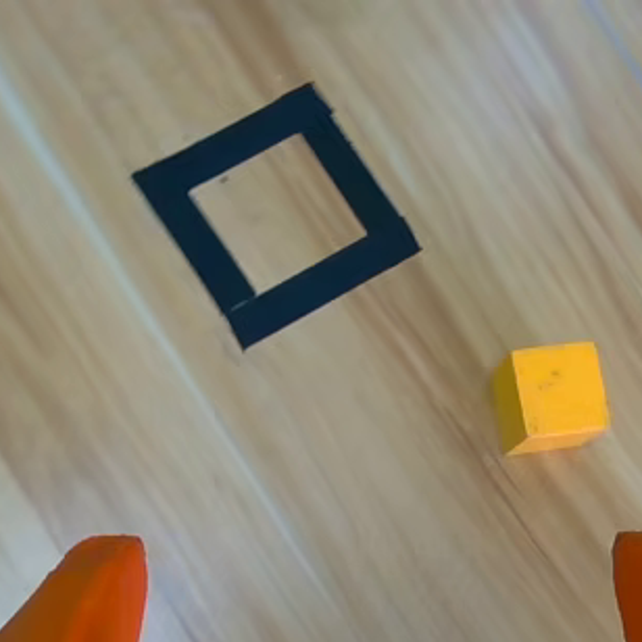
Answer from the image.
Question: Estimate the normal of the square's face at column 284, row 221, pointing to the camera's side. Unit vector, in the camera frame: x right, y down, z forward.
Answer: (0.08, -0.35, -0.93)

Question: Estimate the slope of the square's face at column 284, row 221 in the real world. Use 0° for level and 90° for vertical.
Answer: 0 degrees

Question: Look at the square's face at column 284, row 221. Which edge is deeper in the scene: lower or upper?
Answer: Upper

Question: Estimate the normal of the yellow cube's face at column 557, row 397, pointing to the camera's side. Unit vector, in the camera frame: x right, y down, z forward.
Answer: (0.08, -0.35, -0.94)

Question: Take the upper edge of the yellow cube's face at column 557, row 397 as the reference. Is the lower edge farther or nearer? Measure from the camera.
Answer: Nearer

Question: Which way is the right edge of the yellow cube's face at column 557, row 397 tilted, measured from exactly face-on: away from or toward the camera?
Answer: Away

